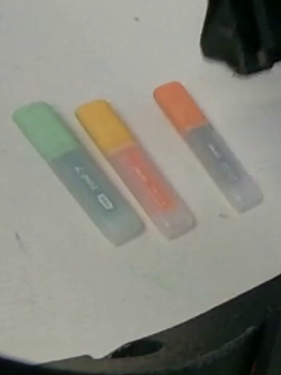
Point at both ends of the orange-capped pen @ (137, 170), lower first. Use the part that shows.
(182, 233) and (89, 101)
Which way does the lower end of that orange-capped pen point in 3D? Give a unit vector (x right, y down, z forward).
[0.50, 0.80, -0.33]
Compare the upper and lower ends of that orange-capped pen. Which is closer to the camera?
The lower end
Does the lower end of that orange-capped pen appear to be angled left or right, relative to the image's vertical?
Right
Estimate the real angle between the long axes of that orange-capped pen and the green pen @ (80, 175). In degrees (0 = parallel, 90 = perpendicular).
3 degrees
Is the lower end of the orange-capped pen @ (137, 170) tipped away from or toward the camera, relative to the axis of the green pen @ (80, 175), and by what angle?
0 degrees
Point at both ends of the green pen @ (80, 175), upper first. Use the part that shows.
(24, 106) and (132, 239)
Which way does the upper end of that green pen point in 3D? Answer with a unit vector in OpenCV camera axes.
[-0.55, -0.77, 0.33]
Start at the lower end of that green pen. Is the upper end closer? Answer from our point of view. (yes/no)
No
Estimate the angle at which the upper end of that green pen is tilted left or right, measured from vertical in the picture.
39 degrees left
